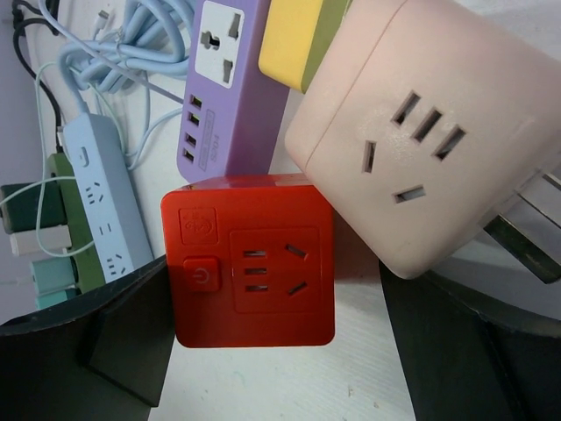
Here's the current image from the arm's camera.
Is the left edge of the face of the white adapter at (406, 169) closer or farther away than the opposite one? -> Farther away
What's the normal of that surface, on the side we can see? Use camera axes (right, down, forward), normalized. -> (-0.72, 0.17, -0.68)
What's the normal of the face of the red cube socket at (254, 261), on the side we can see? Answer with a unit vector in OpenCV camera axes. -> (-0.12, 0.17, -0.98)
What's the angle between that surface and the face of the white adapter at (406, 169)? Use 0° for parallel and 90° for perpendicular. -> 39°
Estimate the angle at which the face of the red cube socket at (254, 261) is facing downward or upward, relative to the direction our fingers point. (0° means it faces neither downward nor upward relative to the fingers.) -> 40° up
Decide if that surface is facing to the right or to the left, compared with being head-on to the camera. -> Left
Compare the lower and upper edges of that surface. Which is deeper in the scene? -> Lower
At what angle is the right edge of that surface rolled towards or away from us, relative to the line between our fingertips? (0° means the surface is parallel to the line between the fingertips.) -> 6° towards
